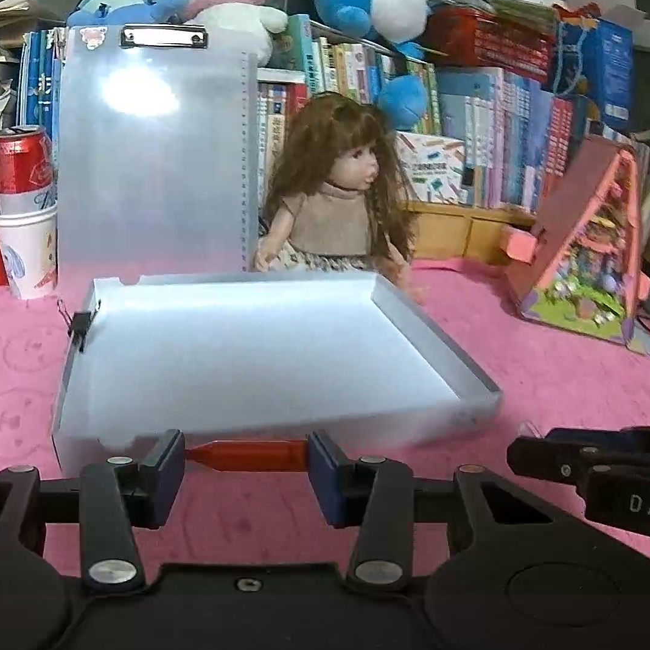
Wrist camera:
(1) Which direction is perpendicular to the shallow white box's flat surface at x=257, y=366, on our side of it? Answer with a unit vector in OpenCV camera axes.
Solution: x=0.16, y=-0.86, z=-0.48
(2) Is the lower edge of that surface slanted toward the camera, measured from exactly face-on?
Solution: yes
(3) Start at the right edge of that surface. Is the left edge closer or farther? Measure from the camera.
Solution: closer
